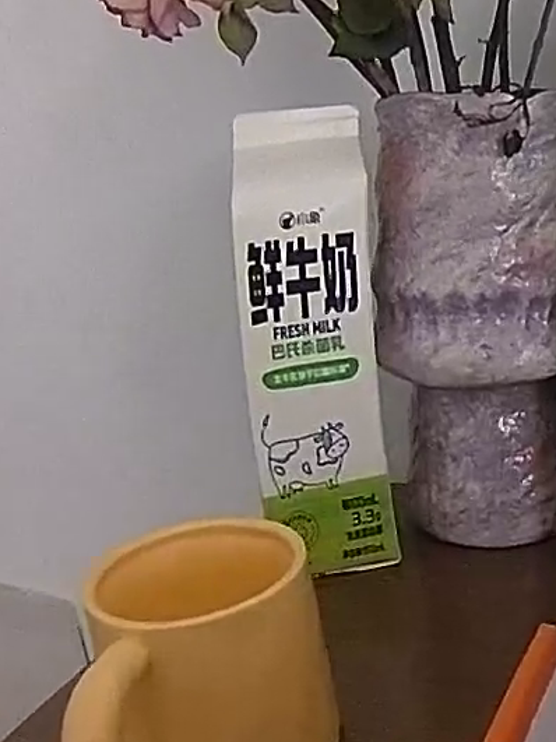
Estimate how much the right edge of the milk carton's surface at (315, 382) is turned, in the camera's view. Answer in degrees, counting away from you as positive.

5

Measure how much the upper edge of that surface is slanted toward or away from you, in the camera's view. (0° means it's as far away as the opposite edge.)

Toward by 12 degrees

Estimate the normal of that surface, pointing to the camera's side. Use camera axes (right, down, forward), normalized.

(0.05, 0.19, -0.98)

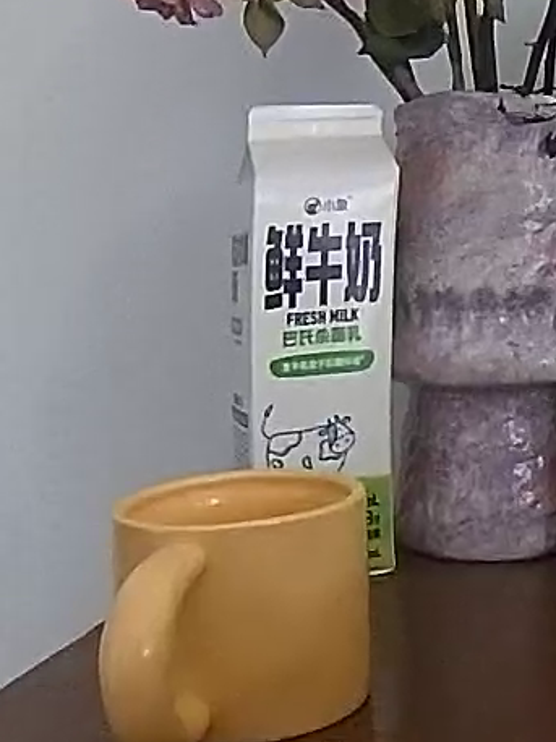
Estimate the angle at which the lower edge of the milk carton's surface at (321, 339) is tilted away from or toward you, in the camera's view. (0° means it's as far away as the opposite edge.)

Away by 3 degrees

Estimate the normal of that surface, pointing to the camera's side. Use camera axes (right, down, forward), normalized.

(0.18, 0.07, -0.98)

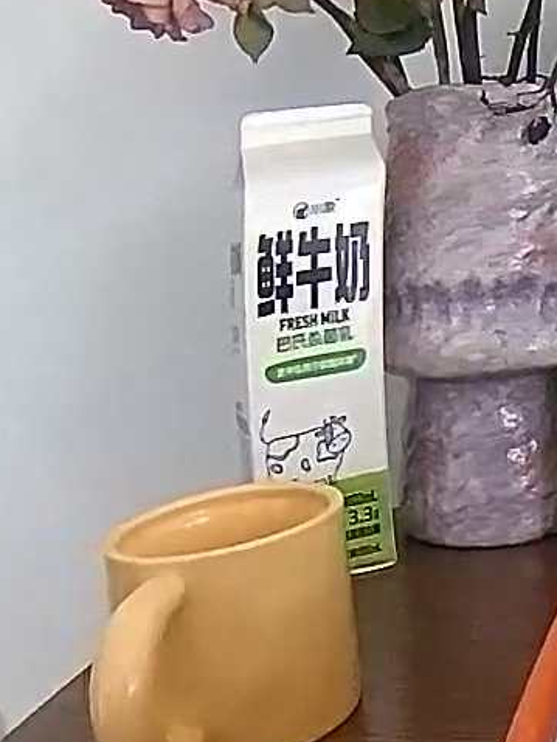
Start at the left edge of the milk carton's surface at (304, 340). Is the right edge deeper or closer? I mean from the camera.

Deeper

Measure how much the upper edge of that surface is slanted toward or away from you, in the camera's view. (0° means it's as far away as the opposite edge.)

Toward by 4 degrees

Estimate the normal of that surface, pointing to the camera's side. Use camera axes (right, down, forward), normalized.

(0.15, 0.09, -0.98)

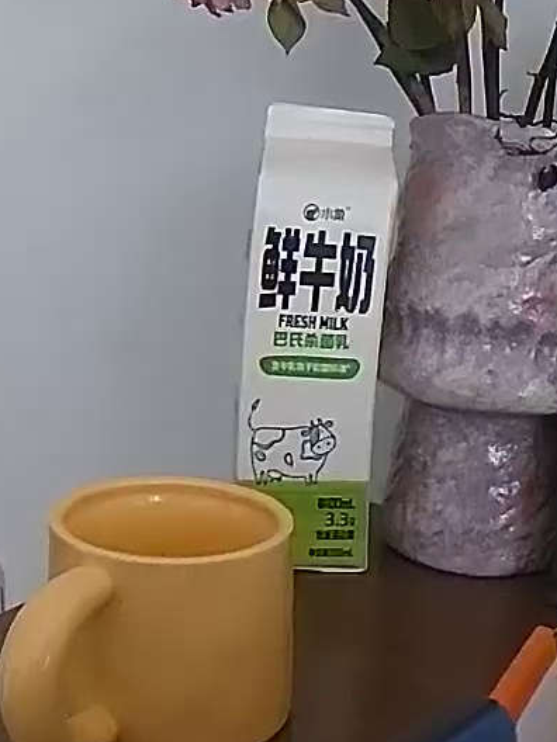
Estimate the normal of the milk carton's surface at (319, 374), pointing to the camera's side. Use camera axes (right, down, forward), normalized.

(0.06, 0.17, -0.98)

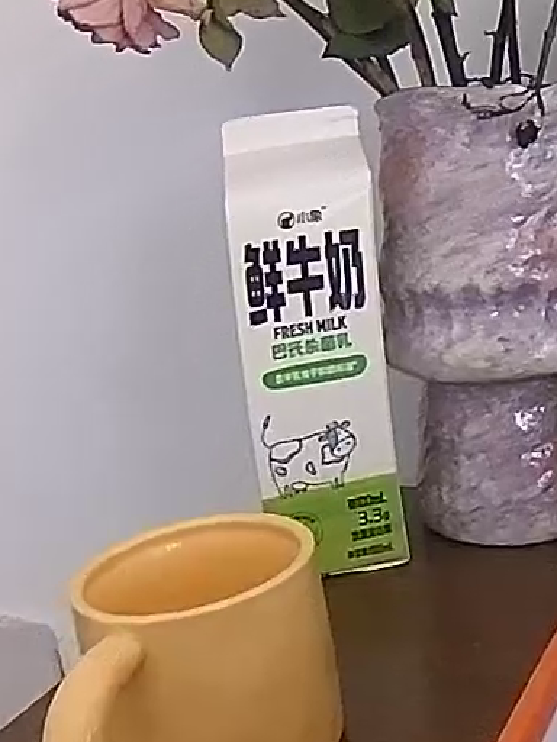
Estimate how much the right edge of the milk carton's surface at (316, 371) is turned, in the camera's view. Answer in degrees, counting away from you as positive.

5

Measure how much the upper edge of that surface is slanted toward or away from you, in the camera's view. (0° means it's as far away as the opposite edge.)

Toward by 10 degrees

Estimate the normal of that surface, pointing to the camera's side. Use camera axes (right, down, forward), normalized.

(0.06, 0.17, -0.98)

